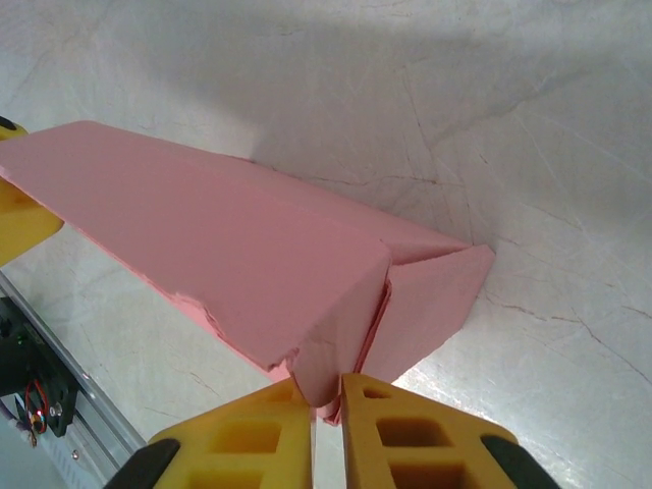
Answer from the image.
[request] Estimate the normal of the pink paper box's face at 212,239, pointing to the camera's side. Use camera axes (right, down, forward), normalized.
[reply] (-0.02, -0.81, -0.59)
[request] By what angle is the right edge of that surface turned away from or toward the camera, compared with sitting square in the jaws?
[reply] 0 degrees
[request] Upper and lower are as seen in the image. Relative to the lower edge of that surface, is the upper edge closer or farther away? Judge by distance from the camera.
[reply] farther away
